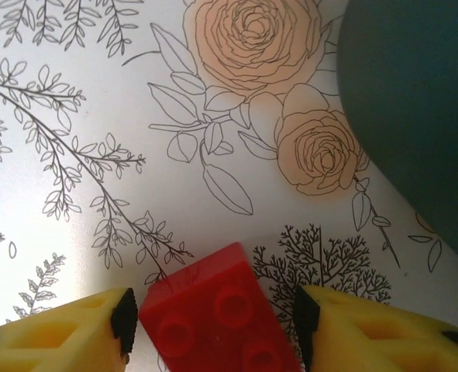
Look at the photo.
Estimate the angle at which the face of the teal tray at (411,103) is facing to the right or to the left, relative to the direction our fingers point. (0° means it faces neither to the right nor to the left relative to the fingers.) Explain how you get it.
Normal (right, down, forward): [0.05, 0.09, -1.00]
Fingers: [-0.06, -0.42, 0.90]
Result: 1 deg to the left

